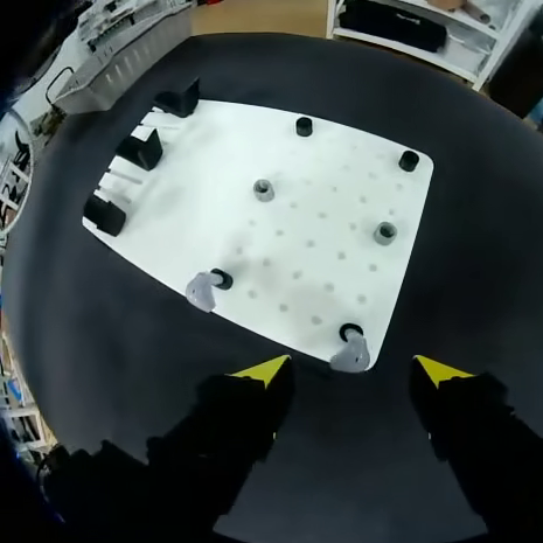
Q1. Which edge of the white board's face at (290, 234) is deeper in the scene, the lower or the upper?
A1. The upper edge

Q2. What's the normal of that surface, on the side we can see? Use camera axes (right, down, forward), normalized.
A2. (-0.21, -0.21, -0.96)

